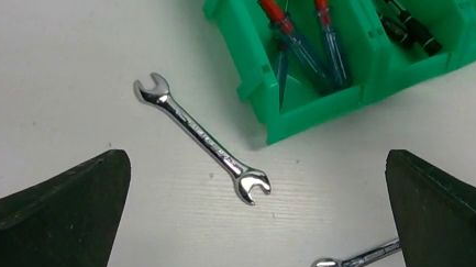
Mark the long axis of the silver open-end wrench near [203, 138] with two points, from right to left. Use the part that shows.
[265, 198] and [140, 77]
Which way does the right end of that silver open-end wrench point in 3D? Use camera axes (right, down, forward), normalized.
(0.72, 0.70, 0.03)
